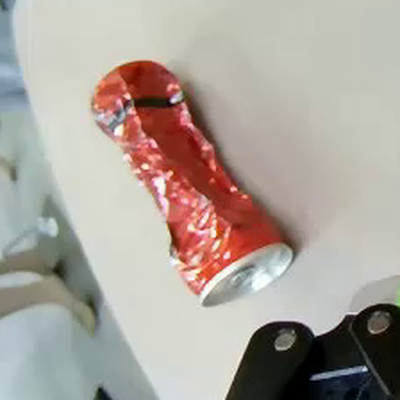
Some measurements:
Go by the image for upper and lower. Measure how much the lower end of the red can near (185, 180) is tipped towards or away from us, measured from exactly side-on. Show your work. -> Ends: lower (253, 293); upper (126, 62)
Axis, upper to lower (right, down, forward): (0.46, 0.80, -0.38)
Result: towards by 25°
